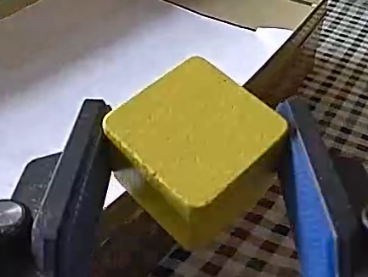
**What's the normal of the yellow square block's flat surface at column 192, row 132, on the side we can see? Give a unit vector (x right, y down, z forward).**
x=0.01, y=-0.50, z=-0.86

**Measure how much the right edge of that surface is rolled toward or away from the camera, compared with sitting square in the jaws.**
Away by 1 degree

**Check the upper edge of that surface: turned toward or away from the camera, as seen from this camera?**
Away

